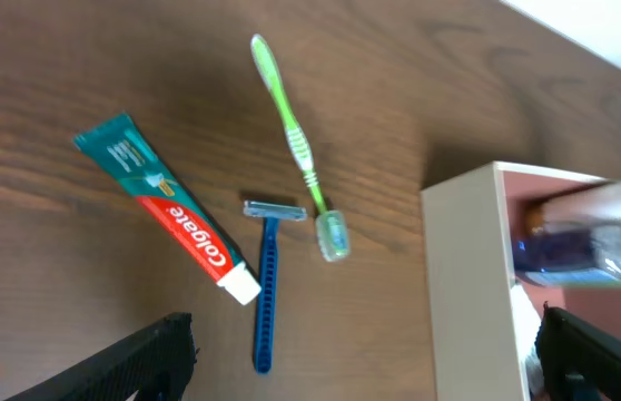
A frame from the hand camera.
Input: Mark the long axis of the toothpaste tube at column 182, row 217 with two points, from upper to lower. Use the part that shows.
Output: column 99, row 123 and column 254, row 297
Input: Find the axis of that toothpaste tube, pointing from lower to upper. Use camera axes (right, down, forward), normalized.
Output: [-0.65, -0.76, 0.03]
